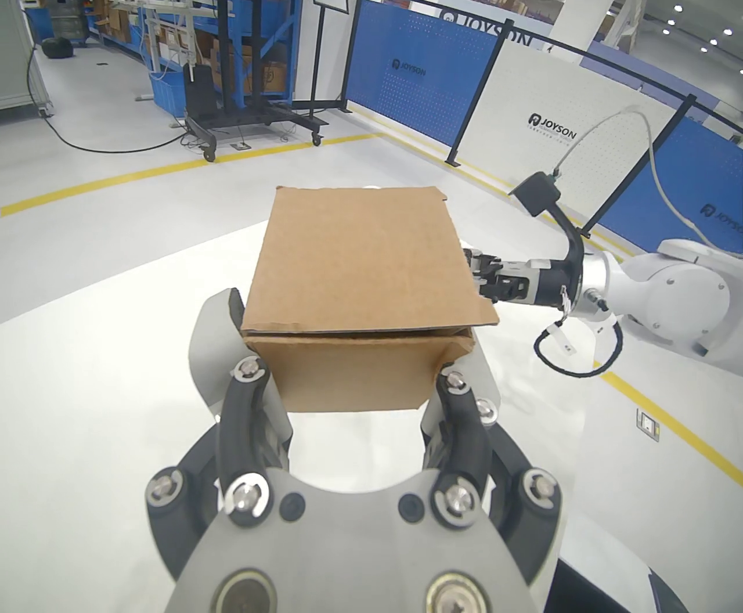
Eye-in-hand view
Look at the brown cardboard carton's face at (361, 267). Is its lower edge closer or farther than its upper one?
closer
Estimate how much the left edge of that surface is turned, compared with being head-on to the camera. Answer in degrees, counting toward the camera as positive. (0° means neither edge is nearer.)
6
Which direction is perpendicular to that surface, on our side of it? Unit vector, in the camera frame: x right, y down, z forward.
[0.10, -0.58, -0.81]
